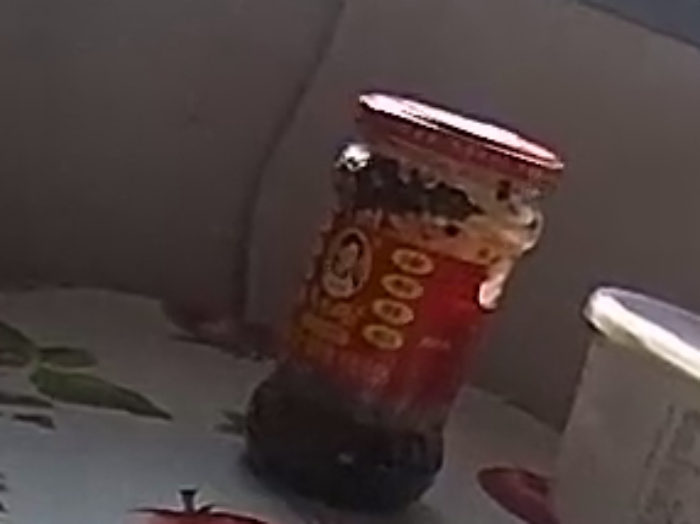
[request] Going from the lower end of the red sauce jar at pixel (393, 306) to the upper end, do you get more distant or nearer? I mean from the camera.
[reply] Nearer
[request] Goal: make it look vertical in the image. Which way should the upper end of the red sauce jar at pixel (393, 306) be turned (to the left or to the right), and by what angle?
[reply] Turn it to the left by 20 deg
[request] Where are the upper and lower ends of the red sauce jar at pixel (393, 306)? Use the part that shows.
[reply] (464, 115) and (322, 501)
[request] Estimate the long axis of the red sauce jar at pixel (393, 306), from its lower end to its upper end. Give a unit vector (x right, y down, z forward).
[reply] (0.31, -0.93, -0.19)
